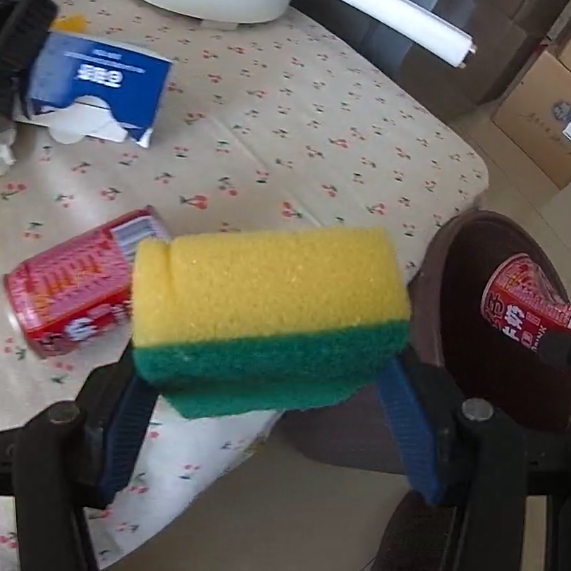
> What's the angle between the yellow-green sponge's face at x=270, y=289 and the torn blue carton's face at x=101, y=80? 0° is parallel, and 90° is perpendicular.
65°.
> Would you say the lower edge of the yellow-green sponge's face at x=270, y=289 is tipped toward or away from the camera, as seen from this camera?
Toward.
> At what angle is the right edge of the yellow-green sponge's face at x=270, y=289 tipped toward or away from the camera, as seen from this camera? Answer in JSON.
{"direction": "away", "degrees": 7}
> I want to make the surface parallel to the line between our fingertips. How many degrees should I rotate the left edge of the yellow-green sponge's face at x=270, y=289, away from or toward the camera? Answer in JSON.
{"turn": "away", "degrees": 5}
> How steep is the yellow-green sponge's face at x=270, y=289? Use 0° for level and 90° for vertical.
12°.
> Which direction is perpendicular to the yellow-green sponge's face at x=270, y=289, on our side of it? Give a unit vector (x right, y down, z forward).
[0.14, -0.40, -0.91]
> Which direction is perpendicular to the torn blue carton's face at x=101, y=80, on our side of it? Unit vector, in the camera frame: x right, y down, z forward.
[0.29, 0.65, -0.71]
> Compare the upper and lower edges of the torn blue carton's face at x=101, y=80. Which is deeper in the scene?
Lower.
